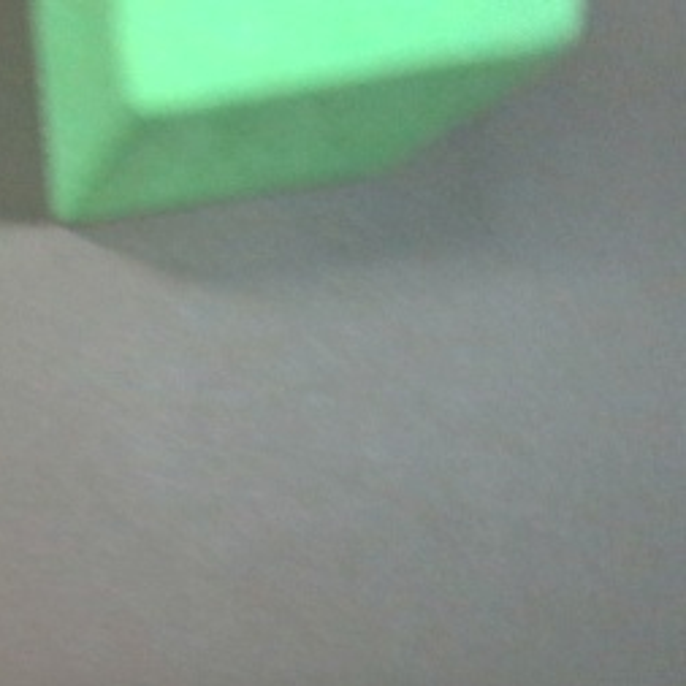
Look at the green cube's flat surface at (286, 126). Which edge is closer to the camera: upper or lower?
The upper edge.
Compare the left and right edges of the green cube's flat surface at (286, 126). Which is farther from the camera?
The right edge.
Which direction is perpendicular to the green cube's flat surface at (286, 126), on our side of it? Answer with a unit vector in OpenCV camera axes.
(0.13, 0.99, -0.07)
